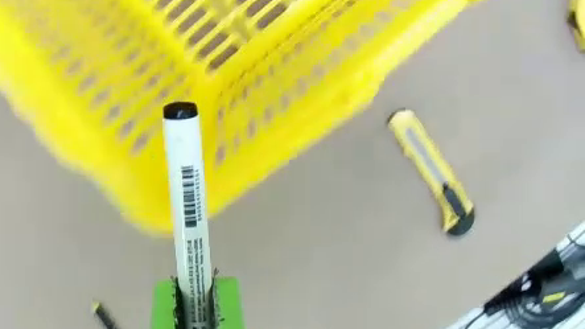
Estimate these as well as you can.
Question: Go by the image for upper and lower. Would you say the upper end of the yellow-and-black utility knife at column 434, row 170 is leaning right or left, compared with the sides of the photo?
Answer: Left.

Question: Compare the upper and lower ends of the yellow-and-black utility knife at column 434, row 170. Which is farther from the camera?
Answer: The lower end.

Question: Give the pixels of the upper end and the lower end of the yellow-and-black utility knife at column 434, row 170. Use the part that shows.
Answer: column 396, row 112 and column 469, row 230

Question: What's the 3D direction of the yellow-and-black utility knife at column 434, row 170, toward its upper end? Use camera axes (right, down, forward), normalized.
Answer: x=-0.60, y=-0.76, z=-0.25

